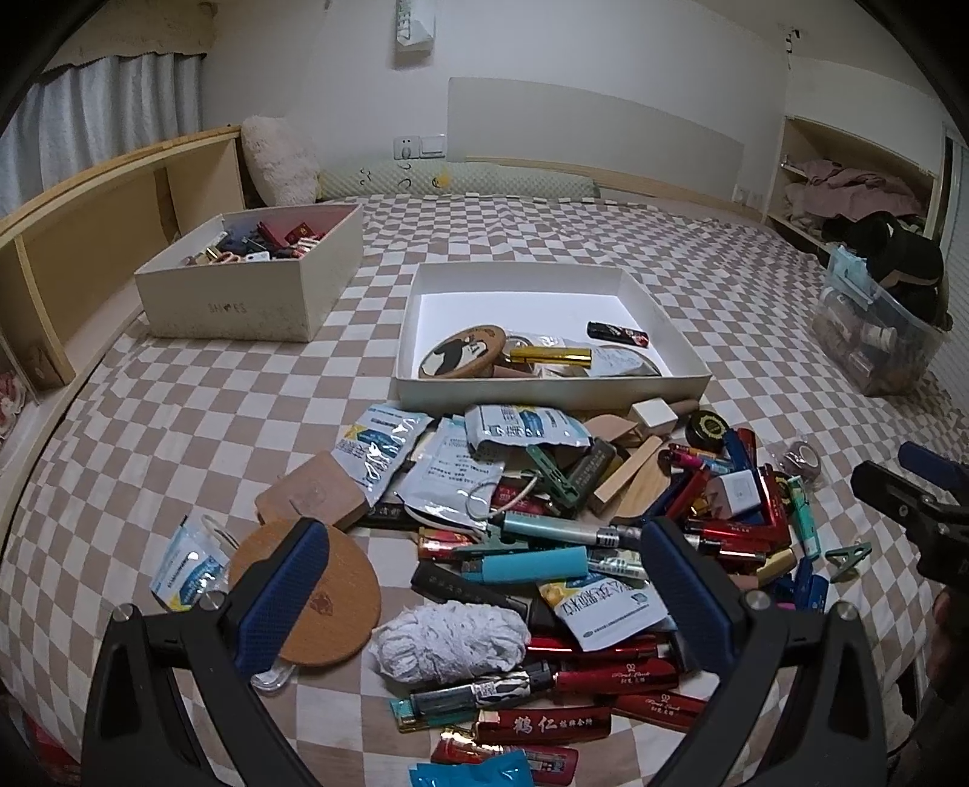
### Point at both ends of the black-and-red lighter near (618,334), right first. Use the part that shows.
(649,341) and (586,328)

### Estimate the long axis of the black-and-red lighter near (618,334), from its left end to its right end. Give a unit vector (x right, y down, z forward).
[0.98, 0.16, -0.11]

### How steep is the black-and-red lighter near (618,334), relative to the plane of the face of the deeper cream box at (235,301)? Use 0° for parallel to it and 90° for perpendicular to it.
11 degrees

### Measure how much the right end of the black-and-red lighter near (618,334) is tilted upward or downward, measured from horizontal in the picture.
downward by 11 degrees

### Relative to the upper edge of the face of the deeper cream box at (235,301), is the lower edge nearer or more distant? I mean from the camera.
more distant

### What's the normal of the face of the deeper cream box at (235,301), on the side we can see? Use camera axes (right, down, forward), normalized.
[0.00, 0.67, -0.75]

